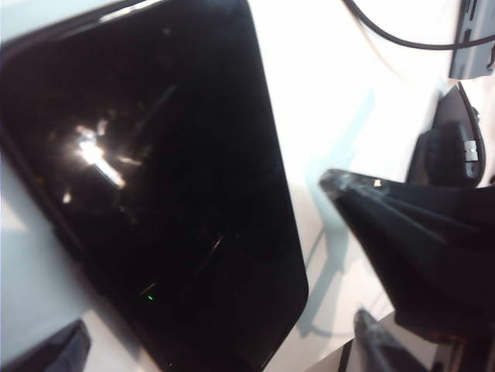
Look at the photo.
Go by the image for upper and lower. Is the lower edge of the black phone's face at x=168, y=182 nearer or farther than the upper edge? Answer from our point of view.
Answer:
farther
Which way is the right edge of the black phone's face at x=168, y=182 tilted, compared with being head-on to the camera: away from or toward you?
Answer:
away from me
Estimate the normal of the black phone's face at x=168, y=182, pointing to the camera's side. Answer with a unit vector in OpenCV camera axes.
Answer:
[0.74, 0.23, -0.63]
